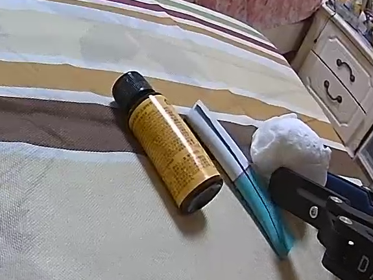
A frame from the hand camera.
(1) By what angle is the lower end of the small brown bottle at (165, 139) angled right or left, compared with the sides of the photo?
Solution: 33° right
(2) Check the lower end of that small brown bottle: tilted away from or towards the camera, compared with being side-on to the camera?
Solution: towards
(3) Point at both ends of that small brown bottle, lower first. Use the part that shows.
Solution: (204, 206) and (121, 76)
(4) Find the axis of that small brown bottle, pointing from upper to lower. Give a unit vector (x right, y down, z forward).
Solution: (0.54, 0.73, -0.42)
